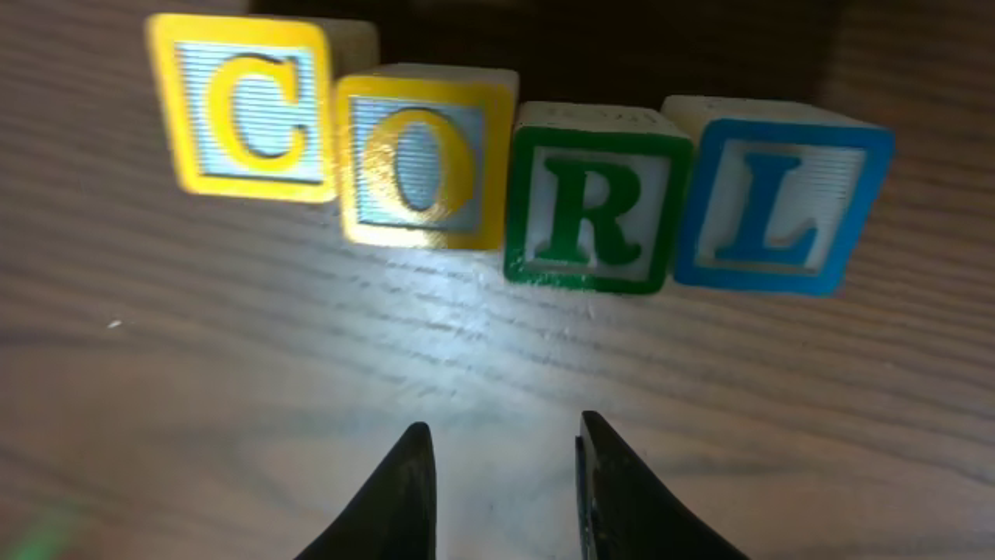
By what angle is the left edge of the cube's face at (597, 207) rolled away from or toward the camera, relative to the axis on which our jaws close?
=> away by 5°
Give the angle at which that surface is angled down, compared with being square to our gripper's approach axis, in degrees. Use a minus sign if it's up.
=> 1
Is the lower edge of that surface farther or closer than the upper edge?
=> farther
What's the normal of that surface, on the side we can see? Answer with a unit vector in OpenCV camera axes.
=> x=-0.09, y=0.43, z=-0.90
